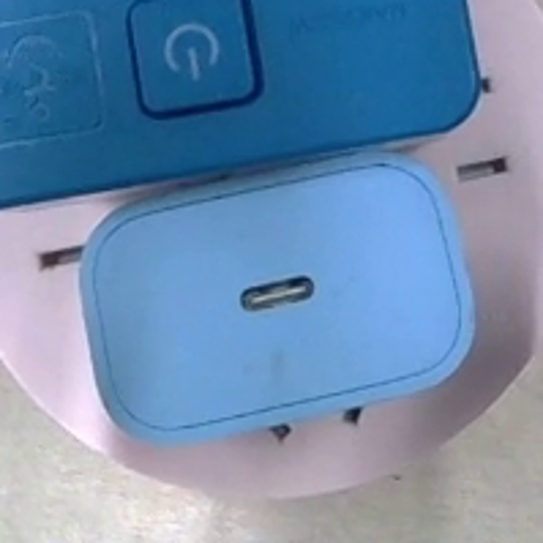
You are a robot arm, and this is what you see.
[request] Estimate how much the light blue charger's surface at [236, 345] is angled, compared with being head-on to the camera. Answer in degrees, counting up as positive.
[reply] -6
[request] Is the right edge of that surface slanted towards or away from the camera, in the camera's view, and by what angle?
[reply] 3 degrees towards the camera
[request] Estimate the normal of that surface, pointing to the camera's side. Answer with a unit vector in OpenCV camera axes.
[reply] x=-0.03, y=0.04, z=-1.00
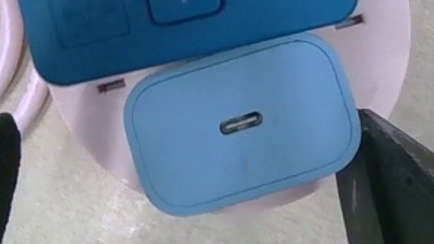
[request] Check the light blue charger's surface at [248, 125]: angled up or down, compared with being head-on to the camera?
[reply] down
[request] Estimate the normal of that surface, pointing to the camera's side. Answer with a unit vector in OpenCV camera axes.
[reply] x=-0.03, y=0.21, z=-0.98
